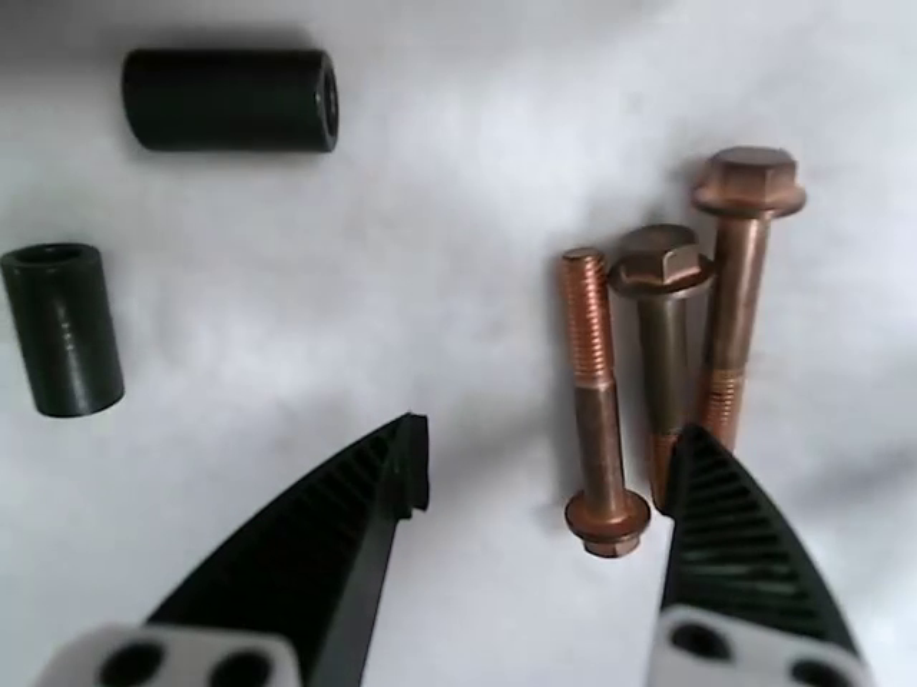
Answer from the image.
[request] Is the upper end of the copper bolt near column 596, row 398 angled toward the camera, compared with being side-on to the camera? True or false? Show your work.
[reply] Ends: upper column 581, row 248; lower column 613, row 557
Axis, lower to upper (right, down, forward): [-0.17, -0.92, -0.36]
Result: true
